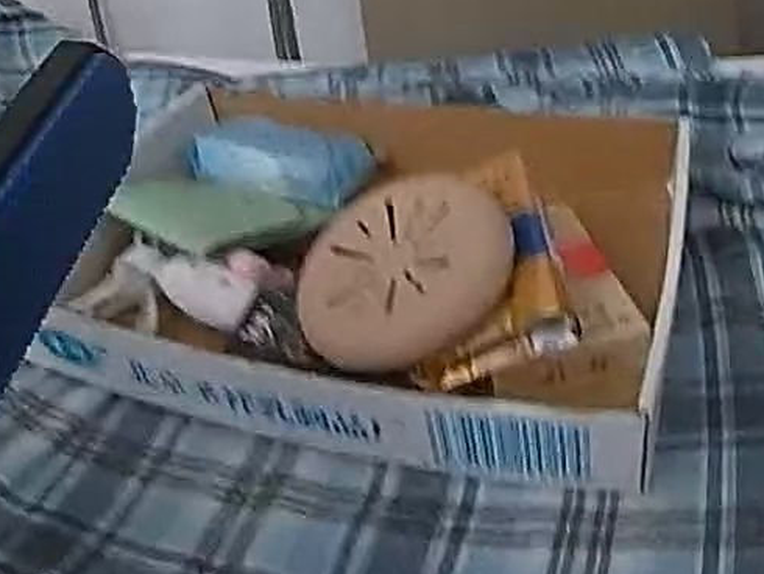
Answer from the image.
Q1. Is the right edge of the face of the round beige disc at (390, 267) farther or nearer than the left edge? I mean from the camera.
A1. nearer

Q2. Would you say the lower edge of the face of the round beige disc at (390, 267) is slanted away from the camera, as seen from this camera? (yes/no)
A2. no

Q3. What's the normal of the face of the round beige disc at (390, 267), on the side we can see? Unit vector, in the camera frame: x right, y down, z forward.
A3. x=-0.50, y=-0.55, z=-0.67

